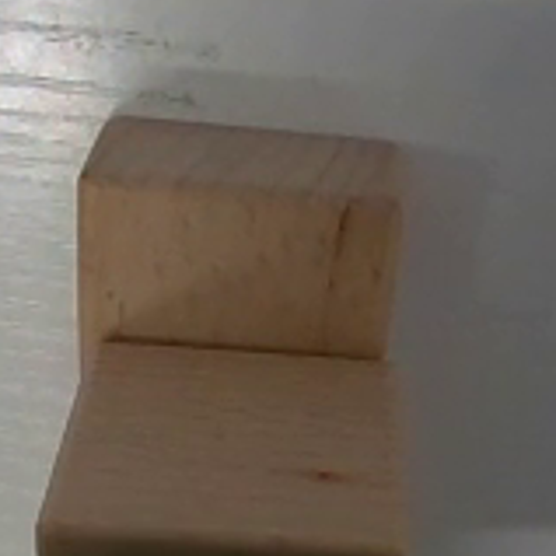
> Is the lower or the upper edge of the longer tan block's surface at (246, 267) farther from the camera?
The lower edge
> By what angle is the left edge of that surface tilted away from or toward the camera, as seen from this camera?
3° away from the camera
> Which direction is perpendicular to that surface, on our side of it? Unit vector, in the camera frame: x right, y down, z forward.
[-0.03, 0.41, -0.91]
